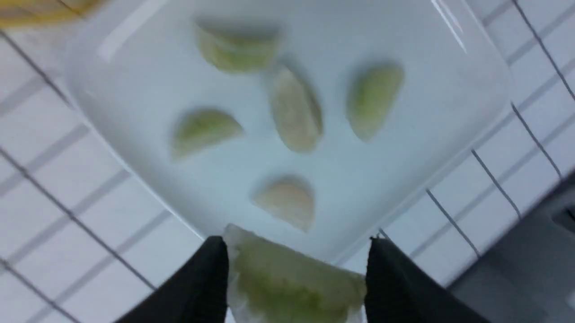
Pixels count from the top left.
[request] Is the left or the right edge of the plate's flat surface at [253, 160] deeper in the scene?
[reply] The right edge.
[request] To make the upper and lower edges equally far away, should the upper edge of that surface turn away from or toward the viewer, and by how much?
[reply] Turn it 6° away from the viewer.
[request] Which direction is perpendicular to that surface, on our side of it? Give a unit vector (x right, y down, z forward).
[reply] [0.23, 0.11, -0.97]
